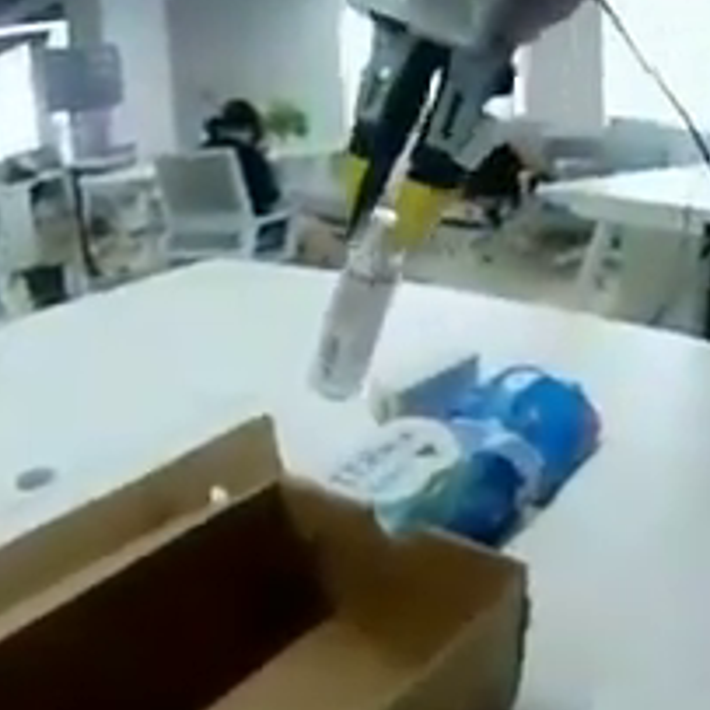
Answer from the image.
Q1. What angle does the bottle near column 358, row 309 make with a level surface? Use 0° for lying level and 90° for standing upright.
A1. 72 degrees

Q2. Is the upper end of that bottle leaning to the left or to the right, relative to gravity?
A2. to the right

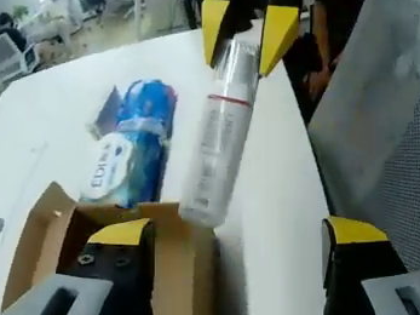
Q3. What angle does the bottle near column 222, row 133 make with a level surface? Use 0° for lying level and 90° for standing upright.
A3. 38 degrees

